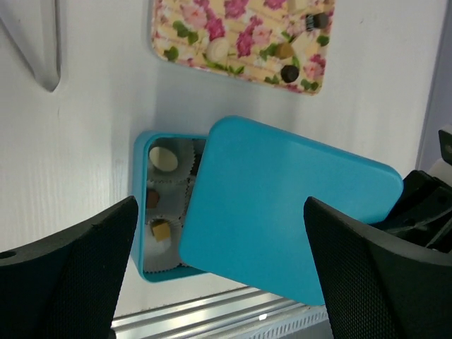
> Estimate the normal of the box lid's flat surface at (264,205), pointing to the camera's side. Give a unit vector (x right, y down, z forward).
x=-0.01, y=0.29, z=-0.96
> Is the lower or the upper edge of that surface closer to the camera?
The upper edge
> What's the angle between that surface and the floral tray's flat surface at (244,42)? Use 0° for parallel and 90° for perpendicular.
30°
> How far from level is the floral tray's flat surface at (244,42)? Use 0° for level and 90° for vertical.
1°
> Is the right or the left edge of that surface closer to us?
The left edge
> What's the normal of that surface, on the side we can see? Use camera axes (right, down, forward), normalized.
x=0.49, y=0.19, z=-0.85
